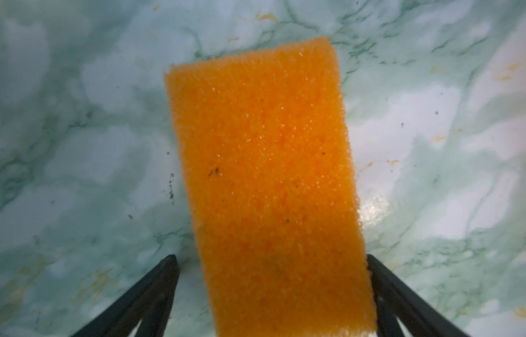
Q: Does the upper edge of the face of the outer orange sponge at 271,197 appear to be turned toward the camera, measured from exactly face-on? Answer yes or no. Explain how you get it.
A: Normal (right, down, forward): (-0.02, 0.11, -0.99)
Result: Yes.
